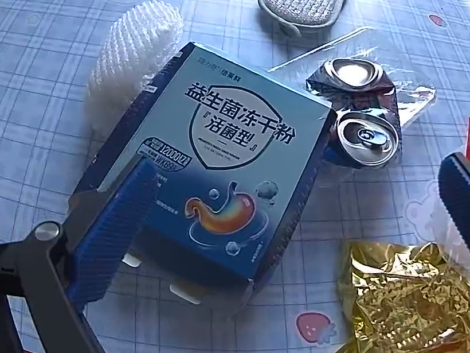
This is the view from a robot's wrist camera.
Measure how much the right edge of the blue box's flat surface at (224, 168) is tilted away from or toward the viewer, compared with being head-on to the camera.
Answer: Toward by 2°
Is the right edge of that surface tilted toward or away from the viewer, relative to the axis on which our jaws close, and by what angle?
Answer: Away by 8°
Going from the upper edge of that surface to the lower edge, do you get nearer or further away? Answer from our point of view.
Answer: Nearer
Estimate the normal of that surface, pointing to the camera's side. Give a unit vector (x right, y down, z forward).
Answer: (-0.01, -0.30, -0.96)
